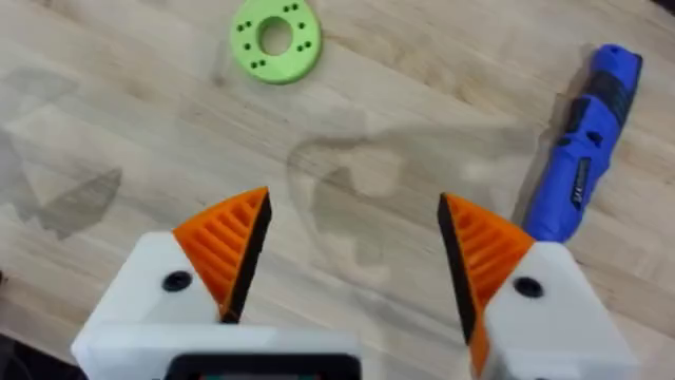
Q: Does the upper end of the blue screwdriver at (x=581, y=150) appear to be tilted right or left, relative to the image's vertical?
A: right
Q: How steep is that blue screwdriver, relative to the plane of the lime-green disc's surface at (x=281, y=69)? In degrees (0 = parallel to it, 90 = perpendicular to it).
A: 4°
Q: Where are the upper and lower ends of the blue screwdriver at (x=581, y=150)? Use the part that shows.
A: (x=629, y=47) and (x=539, y=241)
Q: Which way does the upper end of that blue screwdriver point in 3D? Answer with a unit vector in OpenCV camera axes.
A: [0.40, -0.92, -0.07]
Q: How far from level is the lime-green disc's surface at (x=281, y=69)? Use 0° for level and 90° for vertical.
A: 1°
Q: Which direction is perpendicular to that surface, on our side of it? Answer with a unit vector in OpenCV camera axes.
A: [-0.06, 0.13, -0.99]
